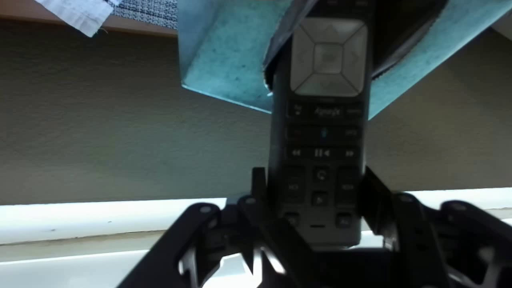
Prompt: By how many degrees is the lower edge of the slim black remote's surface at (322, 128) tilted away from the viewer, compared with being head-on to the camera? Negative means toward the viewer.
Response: 3

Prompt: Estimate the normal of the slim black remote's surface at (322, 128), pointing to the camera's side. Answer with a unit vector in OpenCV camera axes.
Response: [0.04, 0.09, -0.99]

